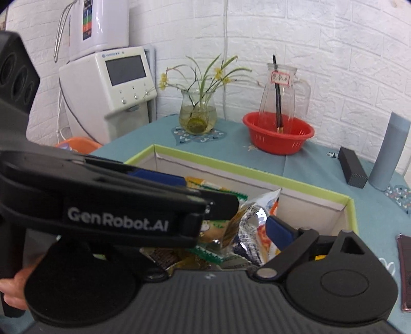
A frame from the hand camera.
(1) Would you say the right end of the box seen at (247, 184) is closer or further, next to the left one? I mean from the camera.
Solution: closer
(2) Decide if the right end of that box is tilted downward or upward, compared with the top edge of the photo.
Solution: down
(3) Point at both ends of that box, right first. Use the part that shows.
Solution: (361, 221) and (131, 145)
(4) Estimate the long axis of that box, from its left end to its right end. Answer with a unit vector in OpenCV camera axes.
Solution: (0.89, 0.29, -0.36)
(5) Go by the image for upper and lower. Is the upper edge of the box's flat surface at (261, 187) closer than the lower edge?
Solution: yep
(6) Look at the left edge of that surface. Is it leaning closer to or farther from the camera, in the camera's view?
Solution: farther
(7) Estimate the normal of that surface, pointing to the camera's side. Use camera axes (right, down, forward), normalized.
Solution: (-0.46, 0.42, -0.78)
